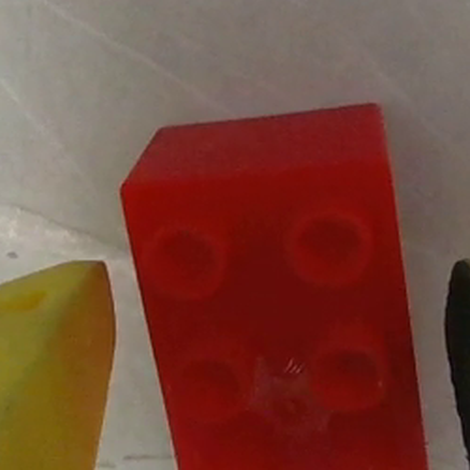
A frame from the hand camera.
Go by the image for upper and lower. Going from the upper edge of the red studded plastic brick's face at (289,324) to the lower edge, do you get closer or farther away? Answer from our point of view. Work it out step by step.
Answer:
Normal (right, down, forward): [-0.12, 0.47, -0.87]
Result: Farther away
